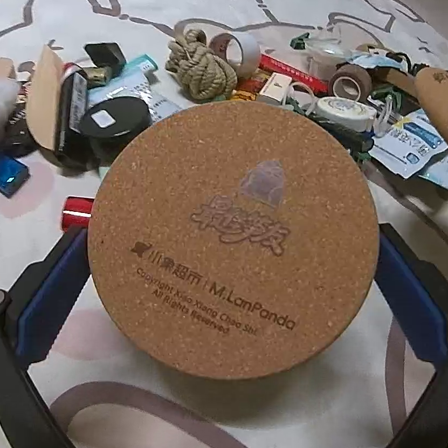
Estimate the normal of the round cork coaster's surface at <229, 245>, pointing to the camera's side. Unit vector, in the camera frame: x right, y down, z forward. x=-0.08, y=-0.23, z=-0.97
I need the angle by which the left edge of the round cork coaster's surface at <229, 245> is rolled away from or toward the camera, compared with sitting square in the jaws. away by 5 deg
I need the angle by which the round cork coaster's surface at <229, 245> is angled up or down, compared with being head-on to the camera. up by 10 deg
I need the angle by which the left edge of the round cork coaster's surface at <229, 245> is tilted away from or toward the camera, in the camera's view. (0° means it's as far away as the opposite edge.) away by 4 deg
